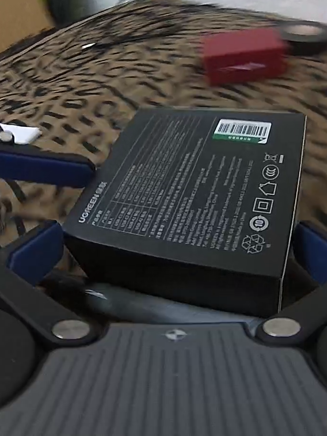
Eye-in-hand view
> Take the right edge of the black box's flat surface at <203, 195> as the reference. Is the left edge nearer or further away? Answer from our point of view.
Further away
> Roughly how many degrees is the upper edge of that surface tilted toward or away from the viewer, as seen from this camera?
Away by 35°
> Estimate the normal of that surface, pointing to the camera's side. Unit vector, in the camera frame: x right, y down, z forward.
(-0.24, -0.52, -0.82)
